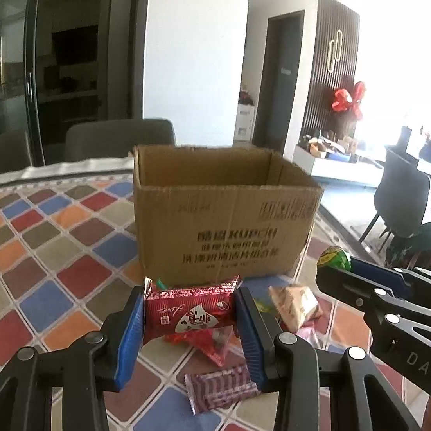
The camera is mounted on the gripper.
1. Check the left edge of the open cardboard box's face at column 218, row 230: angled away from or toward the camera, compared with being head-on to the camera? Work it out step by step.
Normal (right, down, forward): (0.26, 0.57, -0.78)
Result: Toward.
